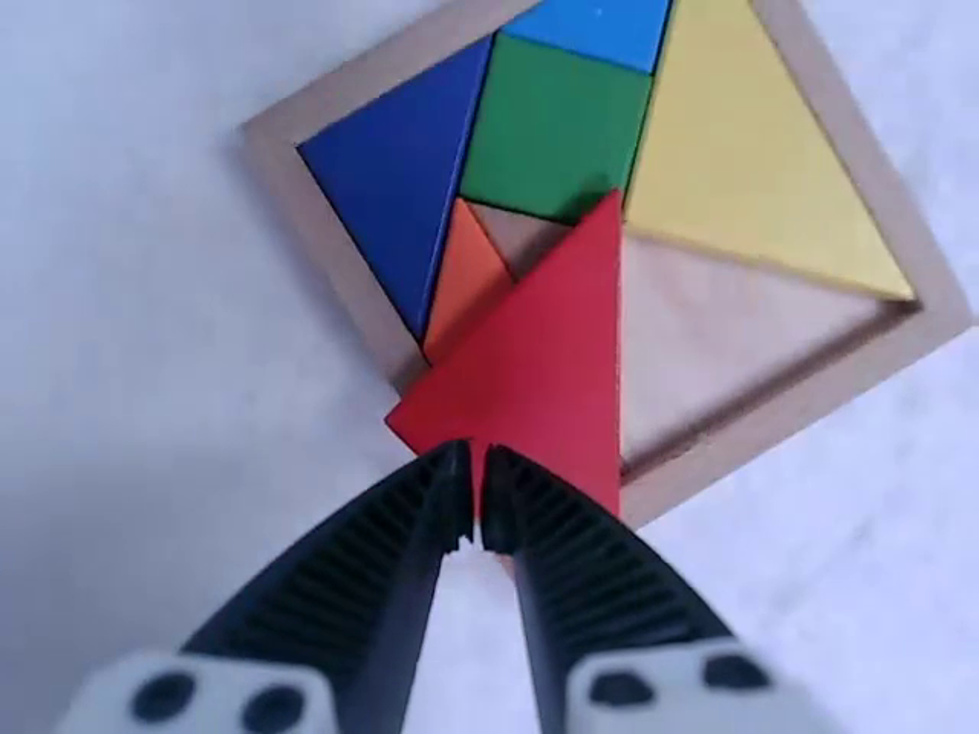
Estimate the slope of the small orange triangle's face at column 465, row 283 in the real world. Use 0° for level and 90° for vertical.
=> 2 degrees
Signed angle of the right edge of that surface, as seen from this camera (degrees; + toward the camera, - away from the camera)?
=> -1
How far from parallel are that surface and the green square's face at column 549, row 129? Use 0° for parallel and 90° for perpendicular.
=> 1 degree
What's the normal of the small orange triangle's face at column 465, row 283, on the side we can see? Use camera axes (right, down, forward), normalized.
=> [0.05, 0.04, -1.00]
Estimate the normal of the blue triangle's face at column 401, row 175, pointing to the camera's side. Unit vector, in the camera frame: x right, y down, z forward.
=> [0.04, 0.01, -1.00]
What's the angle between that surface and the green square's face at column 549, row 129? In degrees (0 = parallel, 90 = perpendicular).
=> 2 degrees
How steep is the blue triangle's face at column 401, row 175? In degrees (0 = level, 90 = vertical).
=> 3 degrees
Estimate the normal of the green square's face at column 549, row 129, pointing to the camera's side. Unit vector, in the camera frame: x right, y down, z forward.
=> [0.06, 0.03, -1.00]
